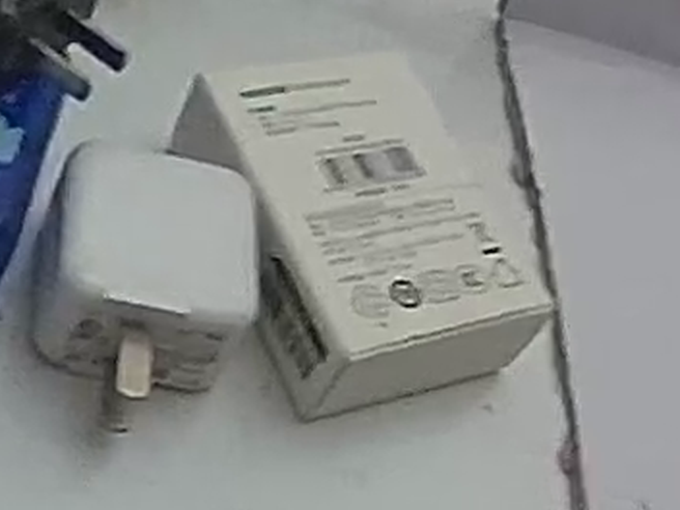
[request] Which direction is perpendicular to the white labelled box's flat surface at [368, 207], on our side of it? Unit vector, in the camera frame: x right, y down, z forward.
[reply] x=0.37, y=-0.58, z=-0.72
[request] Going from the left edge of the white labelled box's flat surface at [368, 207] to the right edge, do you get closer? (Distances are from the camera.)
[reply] no
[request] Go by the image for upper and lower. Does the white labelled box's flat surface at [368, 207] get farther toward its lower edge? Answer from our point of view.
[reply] no
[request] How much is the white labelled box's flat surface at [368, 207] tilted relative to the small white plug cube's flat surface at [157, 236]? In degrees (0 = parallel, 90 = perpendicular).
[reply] 3°
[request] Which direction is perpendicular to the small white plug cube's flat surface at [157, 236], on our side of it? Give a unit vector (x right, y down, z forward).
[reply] x=0.42, y=-0.58, z=-0.70
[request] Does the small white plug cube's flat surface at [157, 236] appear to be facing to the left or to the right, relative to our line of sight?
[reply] right
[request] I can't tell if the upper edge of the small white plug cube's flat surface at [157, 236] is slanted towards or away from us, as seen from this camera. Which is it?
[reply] away
